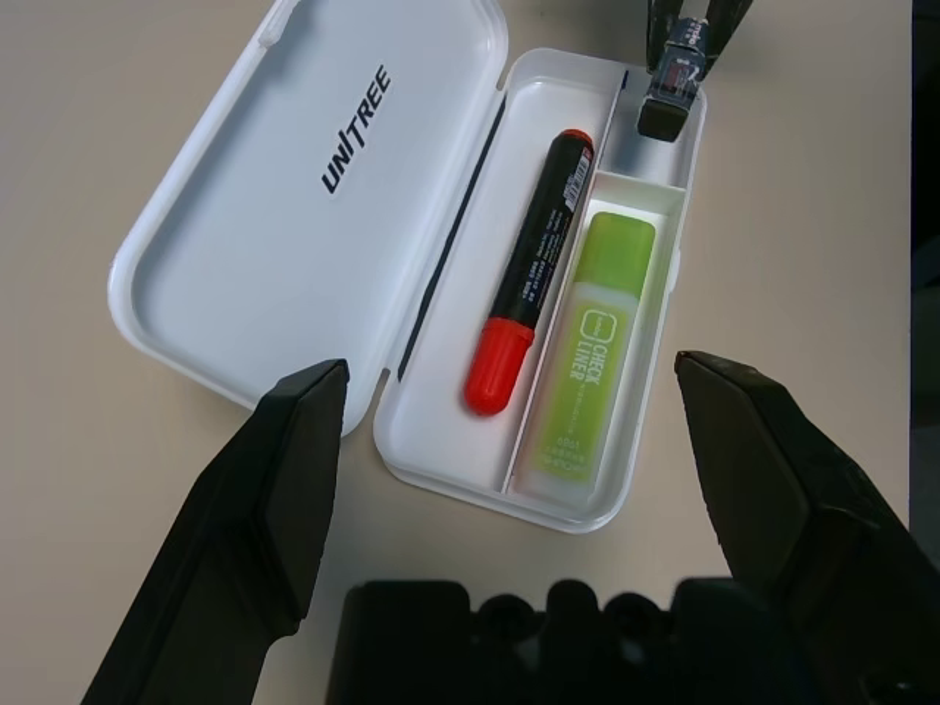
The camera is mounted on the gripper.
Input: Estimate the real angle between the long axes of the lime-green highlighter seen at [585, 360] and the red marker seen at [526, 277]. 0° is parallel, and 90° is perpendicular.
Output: 2°.
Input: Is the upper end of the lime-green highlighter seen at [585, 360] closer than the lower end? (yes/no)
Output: No.
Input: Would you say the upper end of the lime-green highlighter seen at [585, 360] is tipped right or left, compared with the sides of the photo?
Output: Right.
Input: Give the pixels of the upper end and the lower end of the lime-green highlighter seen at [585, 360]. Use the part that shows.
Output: [624, 216] and [547, 501]
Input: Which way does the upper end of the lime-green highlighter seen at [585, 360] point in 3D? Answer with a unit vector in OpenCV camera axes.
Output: [0.31, -0.89, 0.34]
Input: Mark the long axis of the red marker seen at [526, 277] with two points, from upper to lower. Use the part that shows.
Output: [578, 130] and [478, 414]
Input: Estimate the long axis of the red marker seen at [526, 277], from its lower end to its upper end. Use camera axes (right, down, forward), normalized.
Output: [0.33, -0.87, 0.36]
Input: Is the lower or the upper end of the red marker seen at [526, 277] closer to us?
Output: Lower.
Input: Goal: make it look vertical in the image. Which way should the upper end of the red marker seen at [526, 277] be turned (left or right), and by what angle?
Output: Turn it 19° left.
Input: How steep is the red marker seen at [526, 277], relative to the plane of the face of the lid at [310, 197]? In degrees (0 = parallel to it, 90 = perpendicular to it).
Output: 2°.
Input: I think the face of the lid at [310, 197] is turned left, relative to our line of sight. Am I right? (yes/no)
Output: No.
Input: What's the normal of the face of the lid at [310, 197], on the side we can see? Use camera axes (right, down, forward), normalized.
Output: [0.83, 0.06, -0.55]
